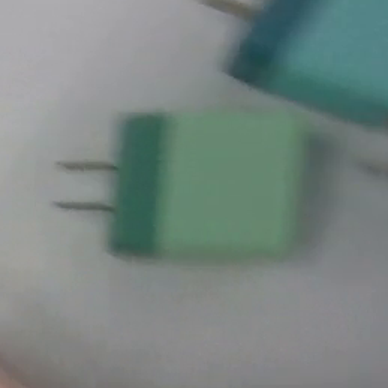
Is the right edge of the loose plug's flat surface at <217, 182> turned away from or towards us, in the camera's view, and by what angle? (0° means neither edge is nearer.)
6 degrees away from us
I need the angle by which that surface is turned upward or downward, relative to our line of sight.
9 degrees upward
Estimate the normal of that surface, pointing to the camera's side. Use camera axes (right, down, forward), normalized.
x=0.08, y=-0.15, z=-0.99
